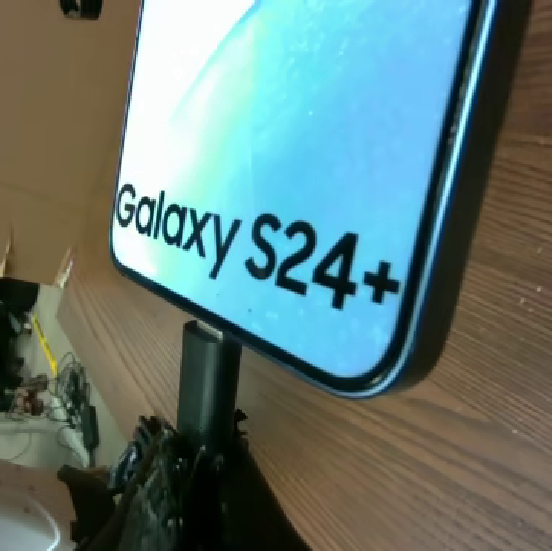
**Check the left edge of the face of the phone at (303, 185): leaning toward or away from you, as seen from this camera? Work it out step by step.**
Normal (right, down, forward): x=-0.68, y=-0.04, z=-0.73
Result: away

